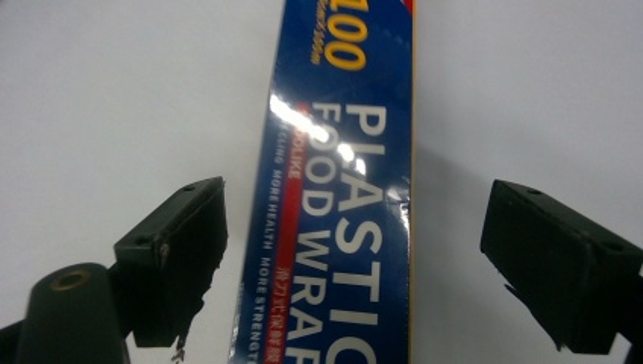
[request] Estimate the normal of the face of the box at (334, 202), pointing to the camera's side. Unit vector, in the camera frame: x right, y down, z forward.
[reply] (-0.06, -0.30, -0.95)
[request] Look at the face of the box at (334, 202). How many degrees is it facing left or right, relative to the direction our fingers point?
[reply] 5° left.
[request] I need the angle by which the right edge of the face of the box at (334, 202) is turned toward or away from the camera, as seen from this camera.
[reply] 1° toward.
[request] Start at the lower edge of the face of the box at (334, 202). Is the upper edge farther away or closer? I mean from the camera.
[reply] Farther away.
